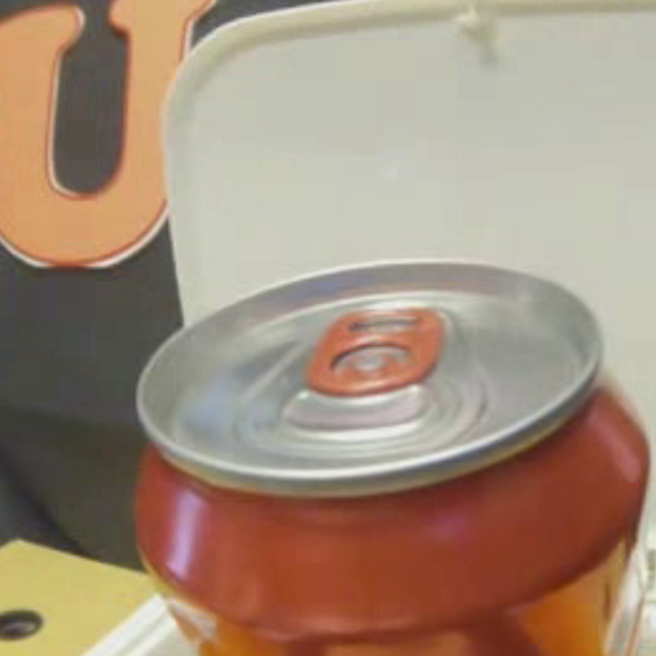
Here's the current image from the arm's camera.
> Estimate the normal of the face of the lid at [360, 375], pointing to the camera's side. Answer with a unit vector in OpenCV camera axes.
(-0.19, -0.84, -0.51)
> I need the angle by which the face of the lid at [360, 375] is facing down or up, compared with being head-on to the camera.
Up by 54°
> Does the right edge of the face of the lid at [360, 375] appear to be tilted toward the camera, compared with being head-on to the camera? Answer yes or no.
Yes
